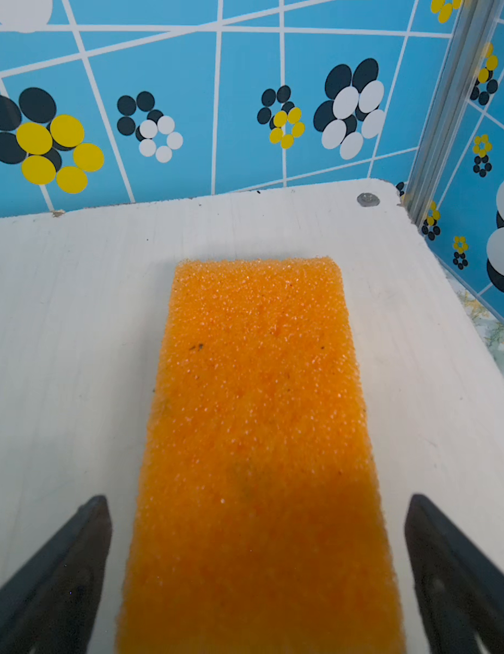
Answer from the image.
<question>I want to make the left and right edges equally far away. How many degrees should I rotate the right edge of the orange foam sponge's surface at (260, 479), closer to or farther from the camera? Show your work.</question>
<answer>Normal (right, down, forward): [-0.05, -0.58, -0.82]
Result: turn it farther from the camera by 2°</answer>
